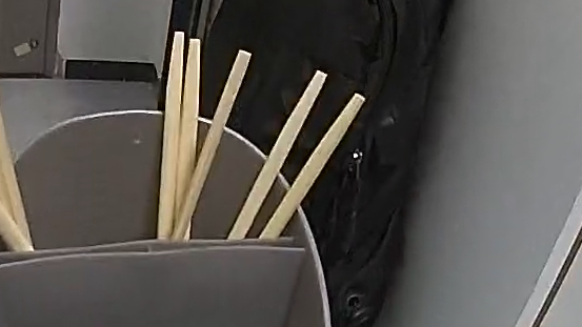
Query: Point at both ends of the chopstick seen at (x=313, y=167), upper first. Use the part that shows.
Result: (x=360, y=94) and (x=265, y=242)
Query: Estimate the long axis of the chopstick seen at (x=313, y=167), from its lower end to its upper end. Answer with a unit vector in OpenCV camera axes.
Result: (0.51, -0.83, -0.22)
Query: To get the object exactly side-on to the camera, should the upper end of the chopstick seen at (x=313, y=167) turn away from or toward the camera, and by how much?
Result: turn it away from the camera by 12°
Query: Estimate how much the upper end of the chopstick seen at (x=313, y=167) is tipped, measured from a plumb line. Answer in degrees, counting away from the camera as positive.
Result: 6
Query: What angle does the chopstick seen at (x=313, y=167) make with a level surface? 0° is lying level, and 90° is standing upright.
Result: 72°
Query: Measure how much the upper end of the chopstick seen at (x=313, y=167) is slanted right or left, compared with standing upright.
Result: right by 17°
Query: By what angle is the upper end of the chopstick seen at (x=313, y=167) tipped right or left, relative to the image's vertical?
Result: right by 33°
